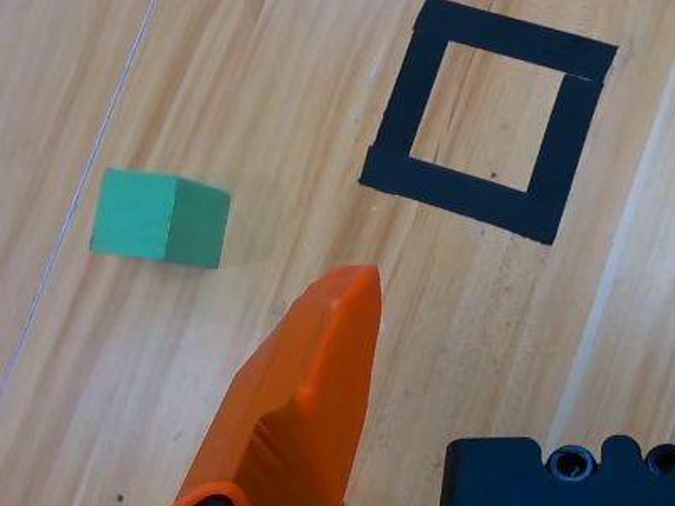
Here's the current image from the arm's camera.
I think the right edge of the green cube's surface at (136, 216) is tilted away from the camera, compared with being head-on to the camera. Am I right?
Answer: no
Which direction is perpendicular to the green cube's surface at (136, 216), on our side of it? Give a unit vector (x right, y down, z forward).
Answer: [-0.43, -0.09, -0.90]
